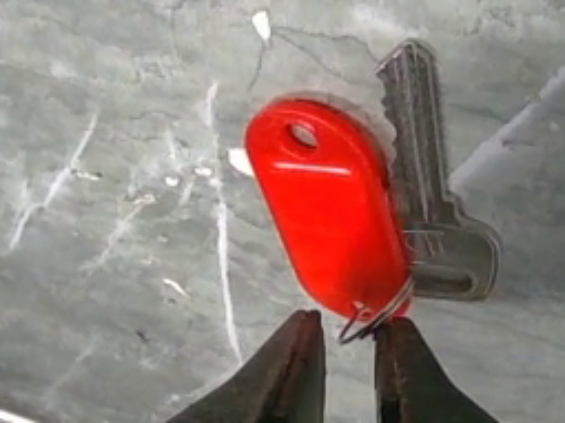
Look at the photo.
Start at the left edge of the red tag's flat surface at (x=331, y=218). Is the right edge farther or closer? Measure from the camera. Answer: closer
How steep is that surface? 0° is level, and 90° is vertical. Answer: 3 degrees
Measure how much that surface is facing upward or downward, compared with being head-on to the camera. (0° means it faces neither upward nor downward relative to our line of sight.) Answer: downward by 46 degrees
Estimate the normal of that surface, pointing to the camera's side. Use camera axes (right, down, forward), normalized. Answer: x=-0.37, y=0.68, z=-0.64
